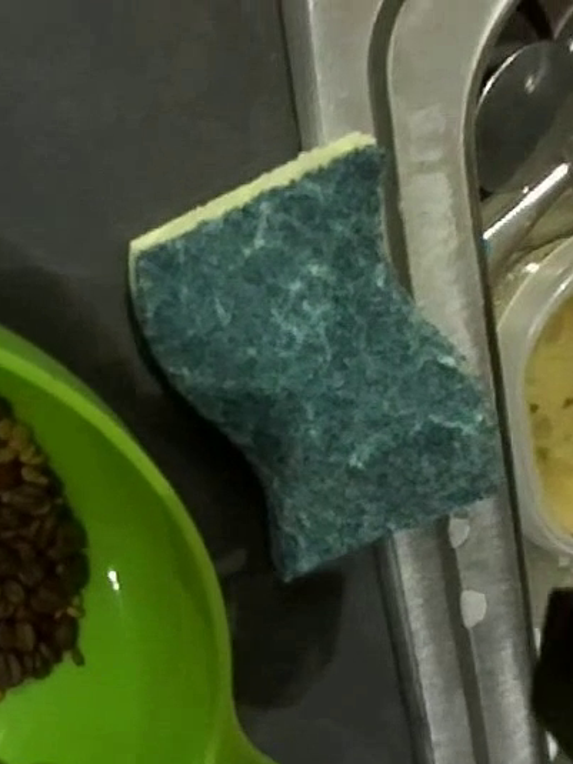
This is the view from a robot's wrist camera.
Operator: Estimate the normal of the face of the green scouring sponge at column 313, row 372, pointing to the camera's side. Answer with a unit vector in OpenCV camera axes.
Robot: [0.26, 0.34, -0.90]
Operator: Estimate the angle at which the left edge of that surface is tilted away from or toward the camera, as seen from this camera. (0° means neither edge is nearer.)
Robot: 18° toward.
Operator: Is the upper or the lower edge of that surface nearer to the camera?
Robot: Upper.
